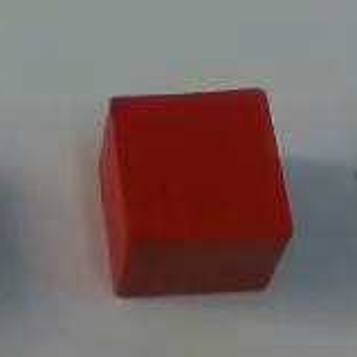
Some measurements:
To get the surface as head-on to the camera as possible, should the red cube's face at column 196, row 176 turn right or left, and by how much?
turn it 7 degrees left
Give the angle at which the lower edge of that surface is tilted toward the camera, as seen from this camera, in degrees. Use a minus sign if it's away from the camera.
25
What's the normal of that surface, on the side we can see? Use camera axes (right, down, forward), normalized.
x=0.11, y=-0.43, z=-0.90
